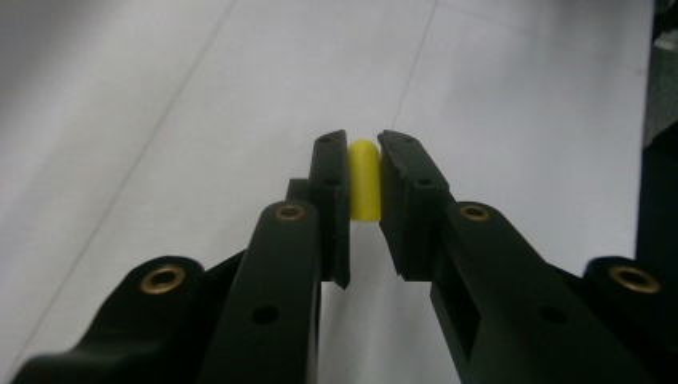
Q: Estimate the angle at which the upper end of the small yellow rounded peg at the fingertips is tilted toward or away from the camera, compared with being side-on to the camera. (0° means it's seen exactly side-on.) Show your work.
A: Ends: upper (x=364, y=139); lower (x=365, y=221)
Axis, lower to upper (right, down, forward): [0.00, -0.99, 0.16]
Result: 11 degrees away from the camera
